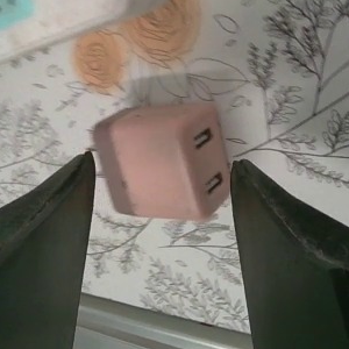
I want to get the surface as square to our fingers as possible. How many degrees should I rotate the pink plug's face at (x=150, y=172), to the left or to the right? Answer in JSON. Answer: {"turn": "right", "degrees": 37}
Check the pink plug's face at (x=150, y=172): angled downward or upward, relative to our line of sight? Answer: Down
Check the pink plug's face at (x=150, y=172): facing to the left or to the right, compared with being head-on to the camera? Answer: Left
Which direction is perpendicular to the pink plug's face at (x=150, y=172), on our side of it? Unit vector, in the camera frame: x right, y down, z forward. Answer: x=-0.55, y=0.42, z=-0.72
